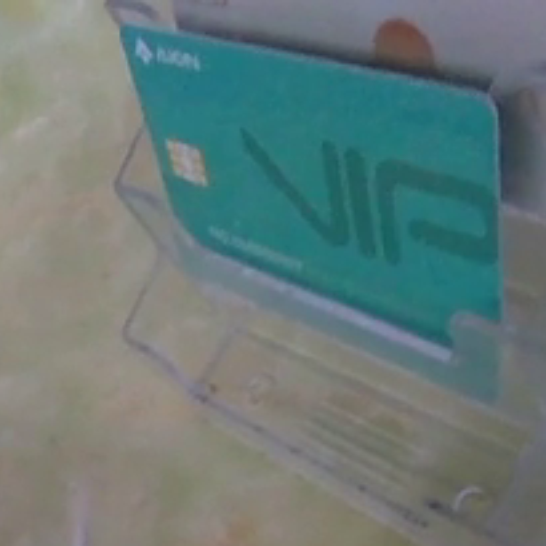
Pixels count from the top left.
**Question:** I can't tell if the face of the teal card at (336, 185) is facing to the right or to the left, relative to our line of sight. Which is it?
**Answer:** Left

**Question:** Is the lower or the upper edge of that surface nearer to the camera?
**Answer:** Upper

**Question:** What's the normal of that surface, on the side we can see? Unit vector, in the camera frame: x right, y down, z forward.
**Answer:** [-0.71, 0.48, -0.52]

